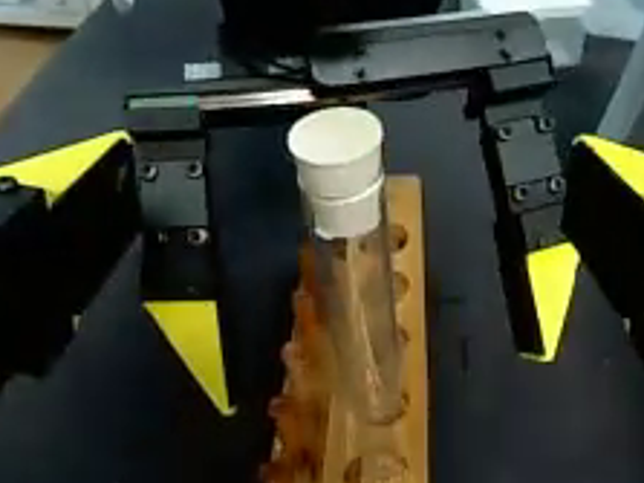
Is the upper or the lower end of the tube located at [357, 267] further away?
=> The lower end.
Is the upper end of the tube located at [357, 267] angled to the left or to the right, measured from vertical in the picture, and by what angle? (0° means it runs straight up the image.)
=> 9° to the left.
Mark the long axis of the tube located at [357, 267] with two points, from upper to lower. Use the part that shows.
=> [332, 107] and [383, 424]
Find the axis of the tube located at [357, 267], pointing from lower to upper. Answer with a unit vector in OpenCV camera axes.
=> x=-0.13, y=-0.66, z=-0.74
